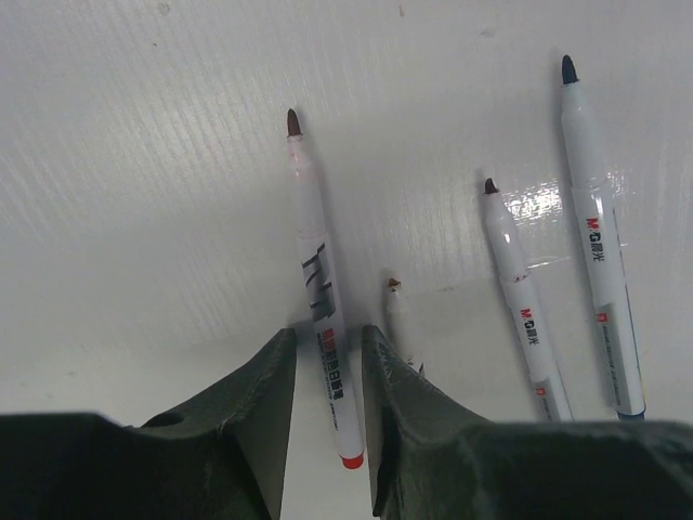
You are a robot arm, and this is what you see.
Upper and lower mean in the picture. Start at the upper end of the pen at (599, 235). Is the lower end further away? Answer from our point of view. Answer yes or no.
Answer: Yes.
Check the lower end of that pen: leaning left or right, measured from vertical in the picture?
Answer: Right.
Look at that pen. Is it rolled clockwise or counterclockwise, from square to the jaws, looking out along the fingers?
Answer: Counterclockwise.
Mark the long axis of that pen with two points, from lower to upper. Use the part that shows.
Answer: (632, 420) and (566, 55)
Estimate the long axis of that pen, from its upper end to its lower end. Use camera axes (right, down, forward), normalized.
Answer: x=0.37, y=0.87, z=0.33
